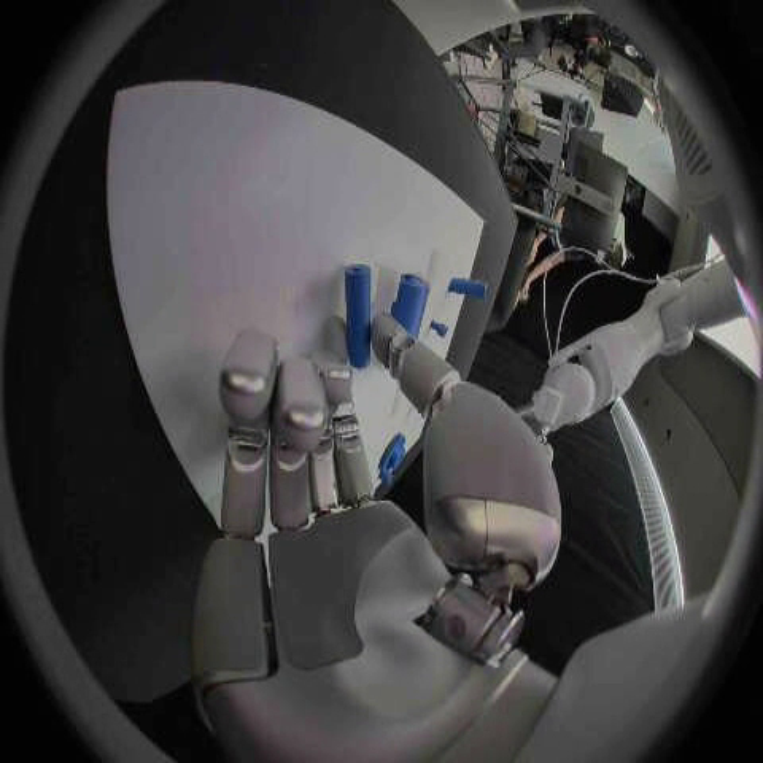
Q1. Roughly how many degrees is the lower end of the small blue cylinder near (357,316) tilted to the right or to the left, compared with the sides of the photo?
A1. 1° right

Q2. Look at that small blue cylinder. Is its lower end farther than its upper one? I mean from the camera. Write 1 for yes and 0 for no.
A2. 1

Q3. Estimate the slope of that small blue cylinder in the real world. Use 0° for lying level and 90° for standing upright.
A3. 1°

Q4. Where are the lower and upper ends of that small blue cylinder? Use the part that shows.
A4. (358,367) and (357,264)

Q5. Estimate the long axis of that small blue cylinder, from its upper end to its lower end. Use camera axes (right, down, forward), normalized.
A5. [-0.05, 0.71, 0.70]

